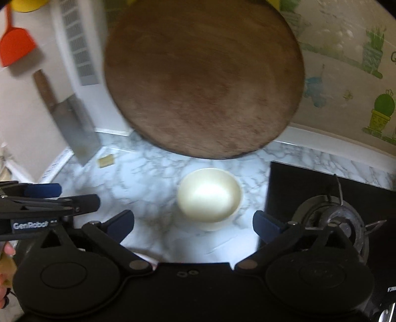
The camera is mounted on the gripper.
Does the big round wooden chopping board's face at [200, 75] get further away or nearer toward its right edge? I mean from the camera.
nearer

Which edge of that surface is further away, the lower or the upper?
the lower edge

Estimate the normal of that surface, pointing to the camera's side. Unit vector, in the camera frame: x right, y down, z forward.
x=-0.23, y=0.74, z=-0.63

